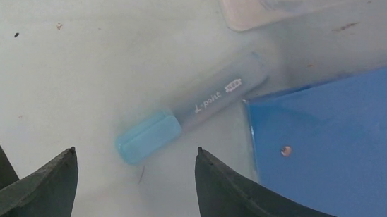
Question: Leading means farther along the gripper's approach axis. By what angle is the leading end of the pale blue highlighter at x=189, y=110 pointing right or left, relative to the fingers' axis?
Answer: Right by 60 degrees.

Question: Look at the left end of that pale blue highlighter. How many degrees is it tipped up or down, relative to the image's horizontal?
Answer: Down by 33 degrees.

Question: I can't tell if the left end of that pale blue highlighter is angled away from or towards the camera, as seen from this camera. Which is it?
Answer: Towards.

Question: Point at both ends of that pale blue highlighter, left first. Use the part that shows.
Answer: x=120, y=154 and x=263, y=61

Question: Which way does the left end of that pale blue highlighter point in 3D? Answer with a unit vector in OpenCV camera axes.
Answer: [-0.80, 0.53, -0.28]

